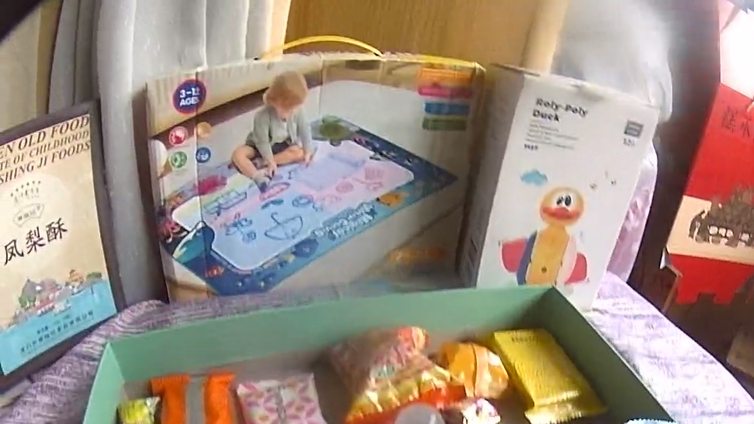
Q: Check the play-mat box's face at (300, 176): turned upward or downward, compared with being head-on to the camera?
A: down
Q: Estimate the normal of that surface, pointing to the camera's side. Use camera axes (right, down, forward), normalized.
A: [0.21, 0.34, -0.92]
